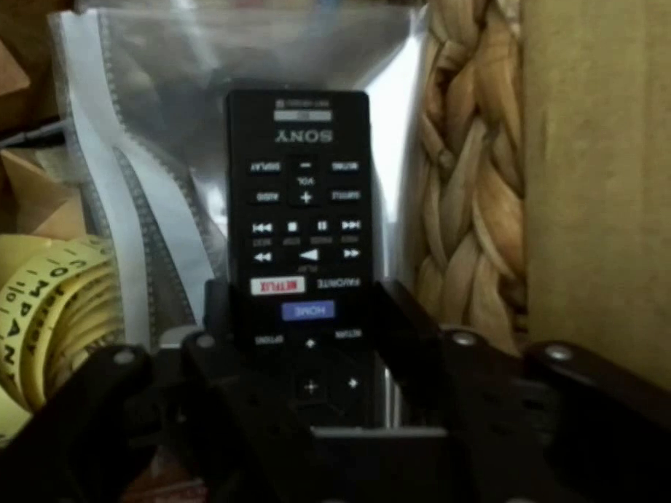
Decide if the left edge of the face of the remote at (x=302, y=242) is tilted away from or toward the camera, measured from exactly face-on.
toward

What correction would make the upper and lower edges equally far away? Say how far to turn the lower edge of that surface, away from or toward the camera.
turn it away from the camera by 2 degrees

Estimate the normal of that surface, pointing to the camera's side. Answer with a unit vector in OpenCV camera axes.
(0.42, -0.01, -0.91)

